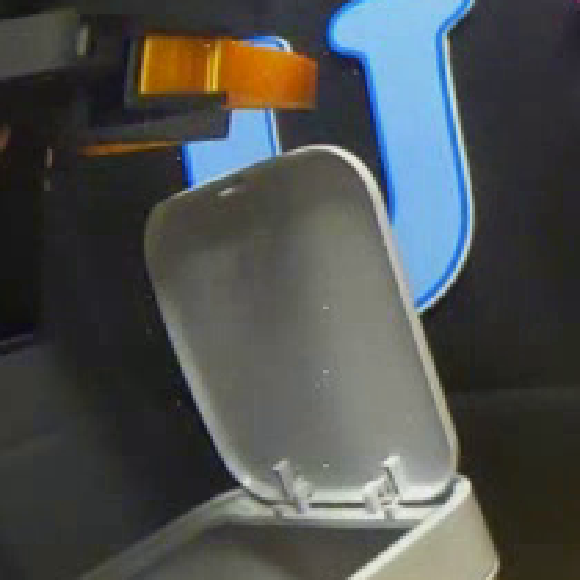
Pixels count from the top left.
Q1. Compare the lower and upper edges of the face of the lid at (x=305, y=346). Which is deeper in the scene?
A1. Lower

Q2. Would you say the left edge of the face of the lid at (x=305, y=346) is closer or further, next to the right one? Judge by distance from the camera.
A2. Further

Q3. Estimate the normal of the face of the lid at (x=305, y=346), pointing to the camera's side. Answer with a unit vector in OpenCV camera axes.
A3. x=-0.67, y=0.29, z=-0.69

